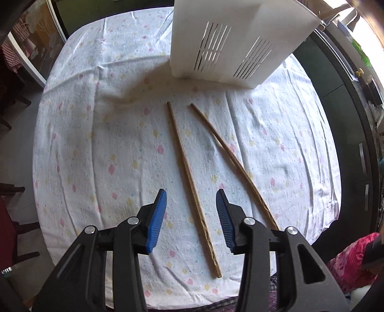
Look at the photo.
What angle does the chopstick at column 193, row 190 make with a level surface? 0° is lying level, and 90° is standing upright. 1 degree
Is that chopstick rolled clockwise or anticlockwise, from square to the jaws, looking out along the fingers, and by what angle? Anticlockwise by 18 degrees
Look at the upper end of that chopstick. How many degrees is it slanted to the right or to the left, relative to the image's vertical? To the left by 16 degrees
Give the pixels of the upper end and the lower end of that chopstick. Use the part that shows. column 168, row 101 and column 219, row 277
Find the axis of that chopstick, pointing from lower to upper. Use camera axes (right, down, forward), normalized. x=-0.28, y=-0.95, z=0.15
